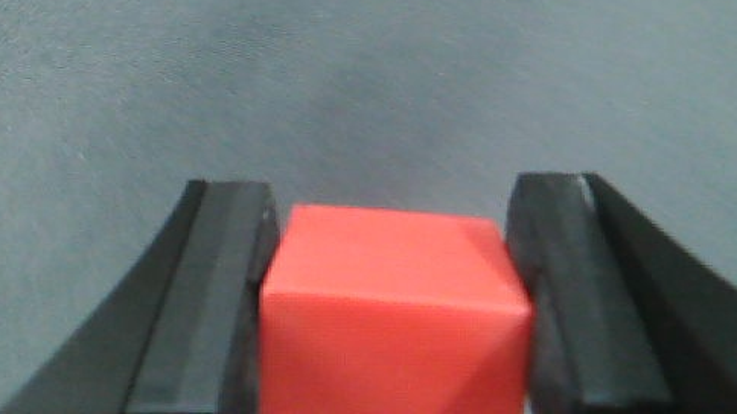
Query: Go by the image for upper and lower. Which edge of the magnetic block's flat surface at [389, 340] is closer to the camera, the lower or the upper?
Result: the upper edge
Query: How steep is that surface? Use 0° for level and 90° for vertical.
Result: 44°
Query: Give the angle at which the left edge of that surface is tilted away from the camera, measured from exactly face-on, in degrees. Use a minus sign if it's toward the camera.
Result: 3
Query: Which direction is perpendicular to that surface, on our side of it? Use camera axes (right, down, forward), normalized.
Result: [-0.07, 0.52, -0.85]
